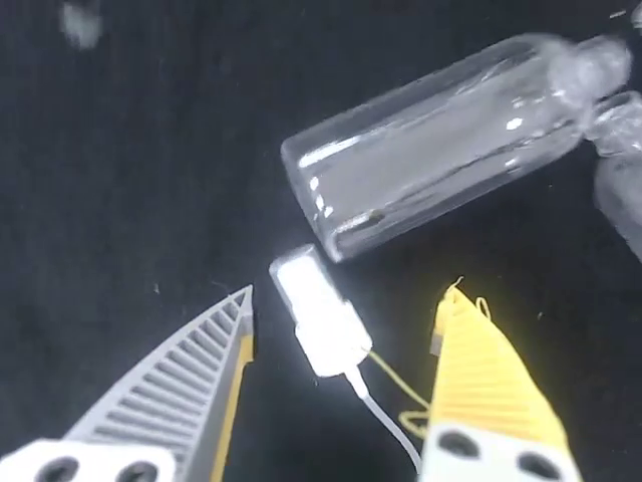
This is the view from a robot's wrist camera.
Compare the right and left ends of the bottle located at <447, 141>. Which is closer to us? The left end
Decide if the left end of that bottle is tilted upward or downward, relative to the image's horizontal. Down
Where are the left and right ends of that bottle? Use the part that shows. <304, 211> and <628, 52>
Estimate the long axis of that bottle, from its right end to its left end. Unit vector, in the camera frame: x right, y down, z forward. [-0.89, 0.44, -0.11]
